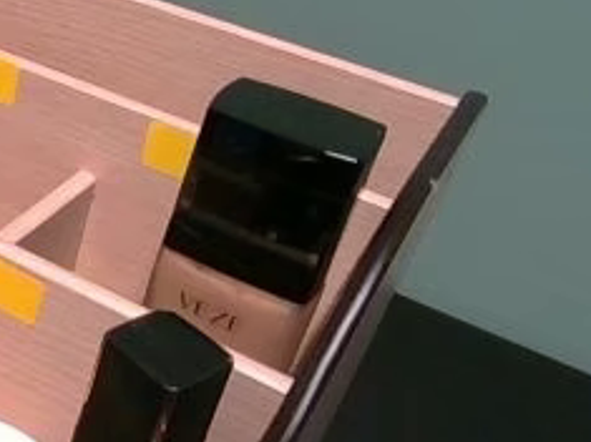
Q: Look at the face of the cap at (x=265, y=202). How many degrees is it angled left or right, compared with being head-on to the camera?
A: 17 degrees left
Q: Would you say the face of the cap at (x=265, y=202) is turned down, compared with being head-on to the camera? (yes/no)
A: yes
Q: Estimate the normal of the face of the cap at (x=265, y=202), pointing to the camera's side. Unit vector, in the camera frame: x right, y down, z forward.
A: x=-0.25, y=0.41, z=-0.88
